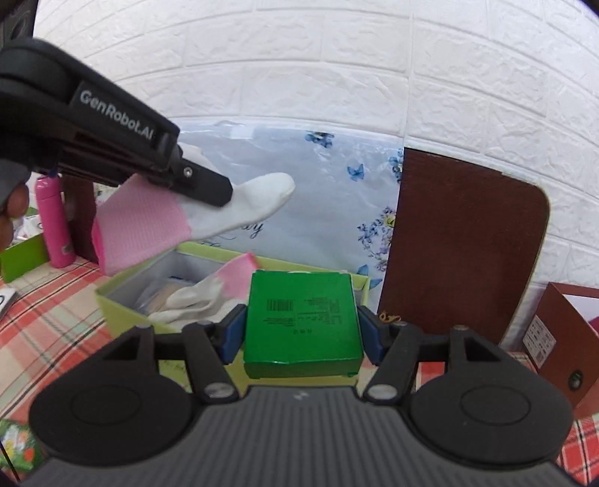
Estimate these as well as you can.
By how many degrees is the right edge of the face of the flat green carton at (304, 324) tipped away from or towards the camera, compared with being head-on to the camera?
away by 1°
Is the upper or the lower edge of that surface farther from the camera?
upper
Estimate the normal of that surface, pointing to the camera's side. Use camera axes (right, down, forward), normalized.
[-0.01, -0.75, -0.66]
